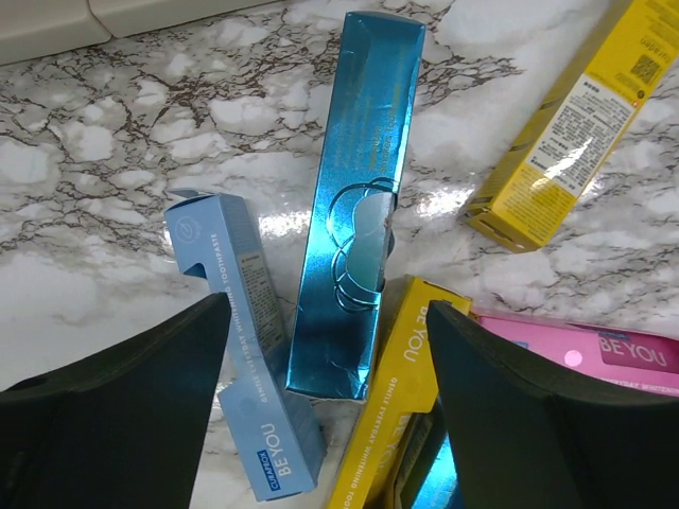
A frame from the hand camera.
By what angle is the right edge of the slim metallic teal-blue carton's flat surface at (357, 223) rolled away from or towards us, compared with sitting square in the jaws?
Away by 1°
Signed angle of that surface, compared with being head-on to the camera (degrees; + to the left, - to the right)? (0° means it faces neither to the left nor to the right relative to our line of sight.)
-3
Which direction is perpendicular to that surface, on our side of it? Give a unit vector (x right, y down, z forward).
(0.00, 0.01, -1.00)
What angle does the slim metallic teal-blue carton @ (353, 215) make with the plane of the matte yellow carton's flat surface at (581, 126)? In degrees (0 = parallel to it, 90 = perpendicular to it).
1°
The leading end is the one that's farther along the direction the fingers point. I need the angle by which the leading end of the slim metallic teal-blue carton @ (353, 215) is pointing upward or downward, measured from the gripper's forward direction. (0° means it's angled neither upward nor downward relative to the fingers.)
Up by 41°
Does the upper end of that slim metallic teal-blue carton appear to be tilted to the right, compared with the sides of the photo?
Yes
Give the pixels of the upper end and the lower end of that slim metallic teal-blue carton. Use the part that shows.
(386, 14) and (323, 398)
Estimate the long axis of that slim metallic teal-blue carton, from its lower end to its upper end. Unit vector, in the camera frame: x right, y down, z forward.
(0.16, -0.99, -0.01)
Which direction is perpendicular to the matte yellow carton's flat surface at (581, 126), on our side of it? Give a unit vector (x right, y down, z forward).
(-0.01, 0.03, -1.00)
